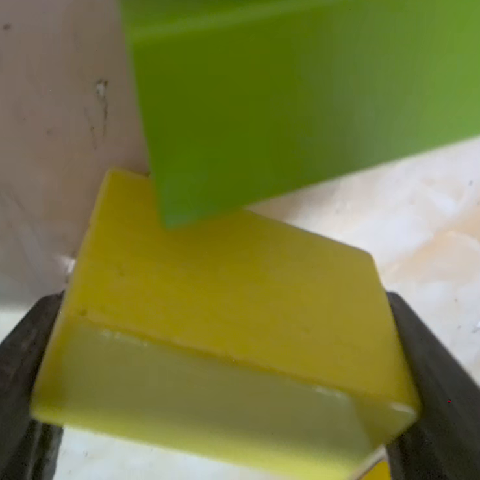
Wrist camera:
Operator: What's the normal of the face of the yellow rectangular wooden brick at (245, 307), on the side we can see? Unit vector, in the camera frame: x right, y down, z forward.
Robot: [0.39, -0.59, -0.71]
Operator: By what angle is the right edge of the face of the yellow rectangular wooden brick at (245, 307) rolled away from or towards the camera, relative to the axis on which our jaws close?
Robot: Away by 21°.
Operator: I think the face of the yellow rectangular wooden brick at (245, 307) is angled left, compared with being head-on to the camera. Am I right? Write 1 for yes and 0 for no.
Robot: 0
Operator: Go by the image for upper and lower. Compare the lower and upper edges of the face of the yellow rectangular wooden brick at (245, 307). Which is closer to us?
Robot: Lower.
